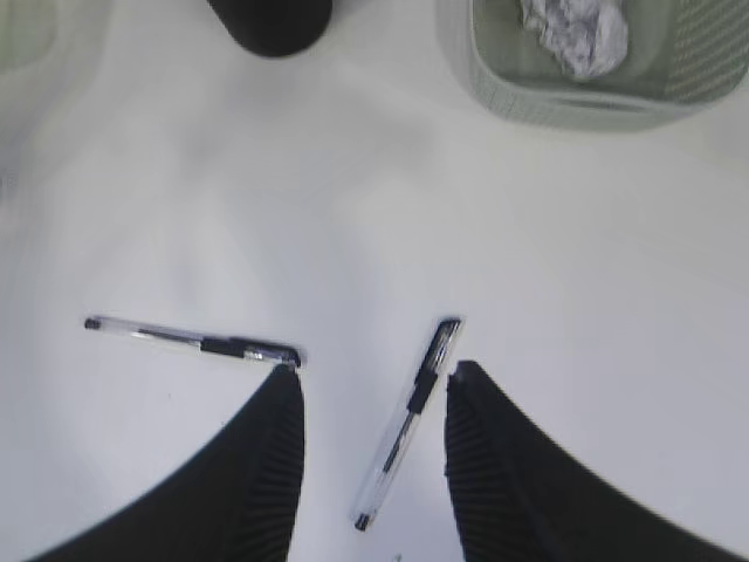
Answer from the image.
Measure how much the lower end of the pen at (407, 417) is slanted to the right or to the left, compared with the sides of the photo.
left by 25°

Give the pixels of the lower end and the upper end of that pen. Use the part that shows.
(356, 528) and (454, 316)

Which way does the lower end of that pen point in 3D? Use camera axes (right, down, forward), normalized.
(-0.42, 0.90, 0.06)

